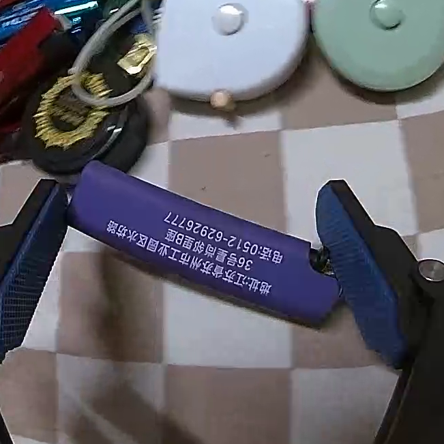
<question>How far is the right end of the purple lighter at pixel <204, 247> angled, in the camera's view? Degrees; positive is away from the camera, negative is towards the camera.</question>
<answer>-5</answer>
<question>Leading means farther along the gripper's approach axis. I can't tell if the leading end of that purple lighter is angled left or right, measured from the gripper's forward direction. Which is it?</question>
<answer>Left</answer>
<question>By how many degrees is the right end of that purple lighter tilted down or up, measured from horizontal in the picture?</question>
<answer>23° down</answer>
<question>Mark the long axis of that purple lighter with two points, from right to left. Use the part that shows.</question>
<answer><337, 298> and <75, 185></answer>
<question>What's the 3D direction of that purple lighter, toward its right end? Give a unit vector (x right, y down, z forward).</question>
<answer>x=0.92, y=0.39, z=-0.06</answer>
